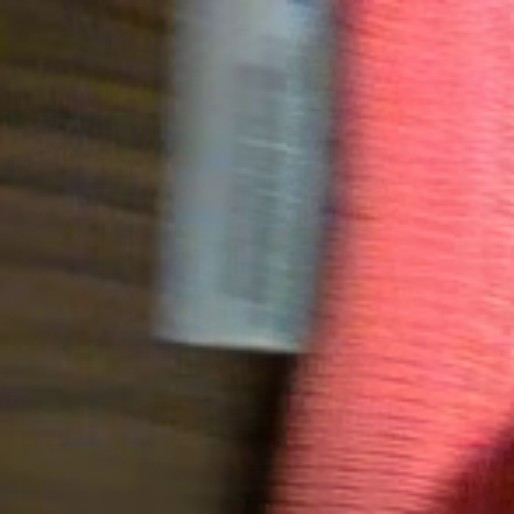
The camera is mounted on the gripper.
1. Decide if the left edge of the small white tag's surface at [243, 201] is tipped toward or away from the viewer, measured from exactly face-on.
toward
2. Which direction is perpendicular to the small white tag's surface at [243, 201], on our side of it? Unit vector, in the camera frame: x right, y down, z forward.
x=0.46, y=-0.06, z=-0.89
